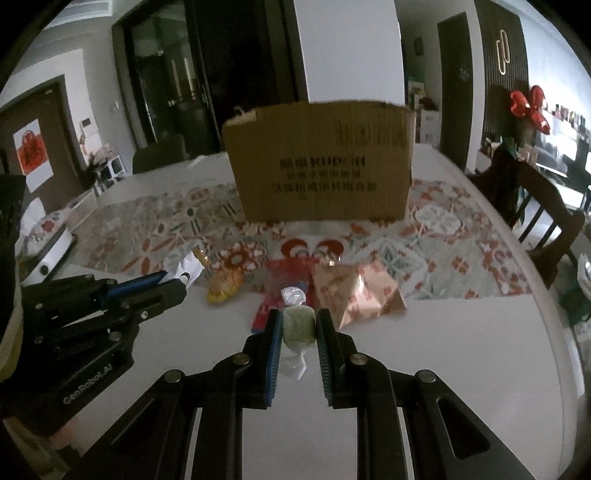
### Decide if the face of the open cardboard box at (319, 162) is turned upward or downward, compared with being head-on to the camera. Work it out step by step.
Normal (right, down, forward): (-0.15, 0.66, -0.74)
Result: down

